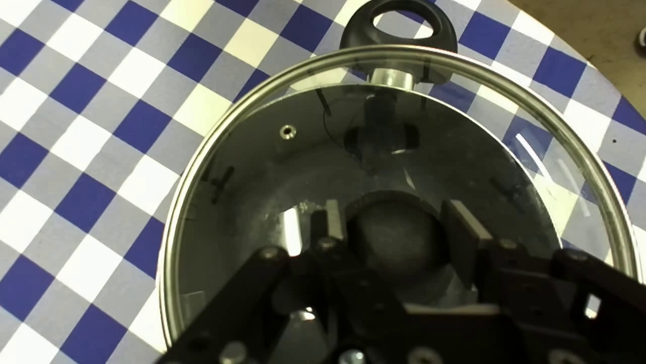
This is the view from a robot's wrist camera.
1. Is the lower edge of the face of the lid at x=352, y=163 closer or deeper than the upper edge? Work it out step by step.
Normal (right, down, forward): (-0.11, -0.22, -0.97)
Result: closer
